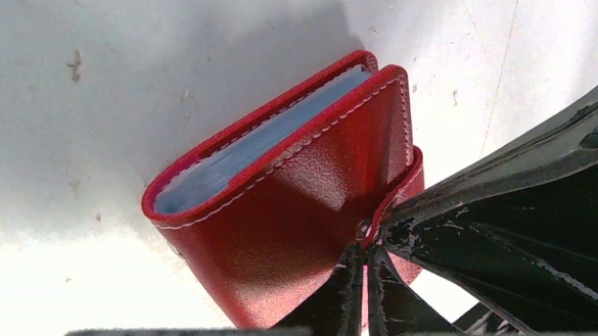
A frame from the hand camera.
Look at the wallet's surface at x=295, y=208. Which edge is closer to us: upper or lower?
The upper edge
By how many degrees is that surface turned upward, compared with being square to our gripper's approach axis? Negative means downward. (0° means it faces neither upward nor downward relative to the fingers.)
10
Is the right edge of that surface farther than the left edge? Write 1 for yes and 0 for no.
1
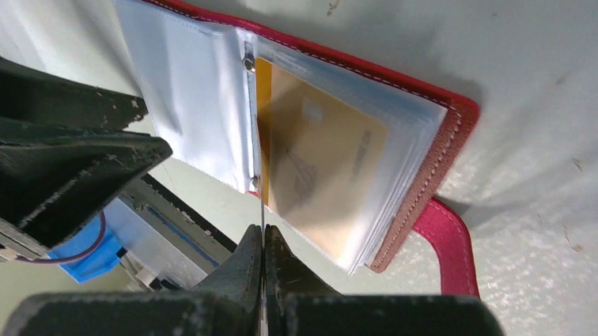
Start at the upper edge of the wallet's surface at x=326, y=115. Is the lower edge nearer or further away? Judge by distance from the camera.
Further away
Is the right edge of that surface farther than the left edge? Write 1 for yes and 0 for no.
0
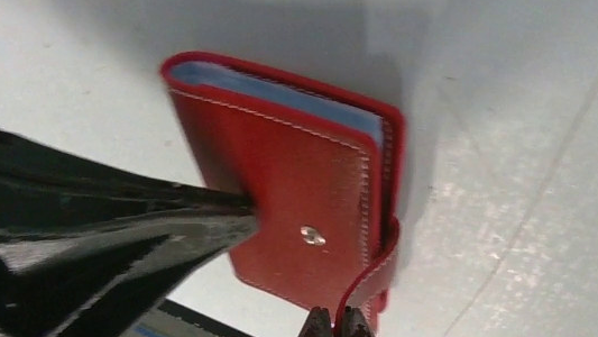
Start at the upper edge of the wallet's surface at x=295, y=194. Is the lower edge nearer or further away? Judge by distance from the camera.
Further away
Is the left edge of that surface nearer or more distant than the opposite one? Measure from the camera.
More distant
